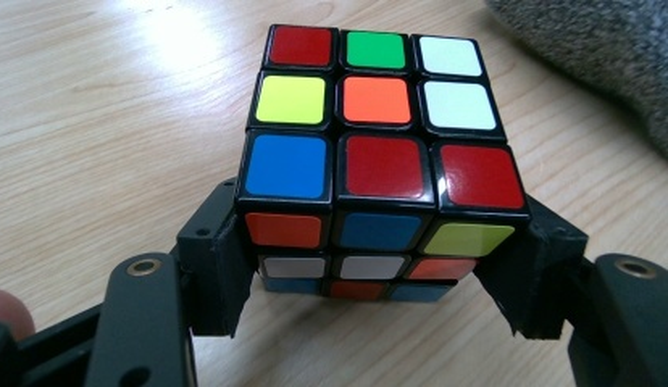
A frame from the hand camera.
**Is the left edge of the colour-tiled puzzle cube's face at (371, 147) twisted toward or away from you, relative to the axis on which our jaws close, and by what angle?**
2 degrees toward

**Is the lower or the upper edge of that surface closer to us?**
lower

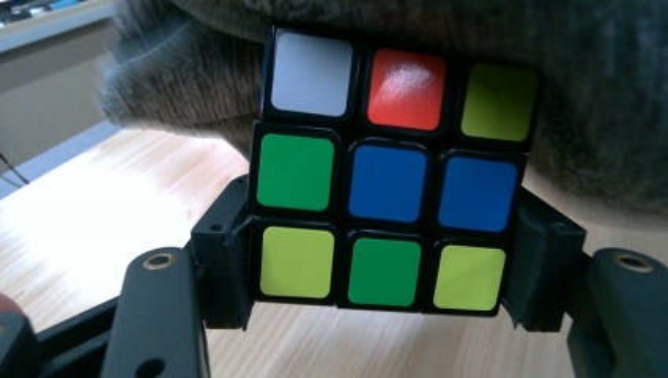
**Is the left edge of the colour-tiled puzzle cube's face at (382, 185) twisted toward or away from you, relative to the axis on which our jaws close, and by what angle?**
0 degrees

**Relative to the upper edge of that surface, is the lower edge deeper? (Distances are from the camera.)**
yes

